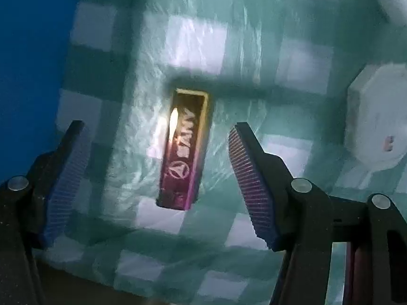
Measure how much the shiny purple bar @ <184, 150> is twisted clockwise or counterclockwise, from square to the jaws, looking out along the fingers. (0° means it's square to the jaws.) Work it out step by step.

Ends: upper <195, 90>; lower <173, 210>
Axis, lower to upper (right, down, forward): (0.17, -0.92, -0.34)
Fingers: (-0.14, -0.56, 0.82)
Result: 8 degrees clockwise

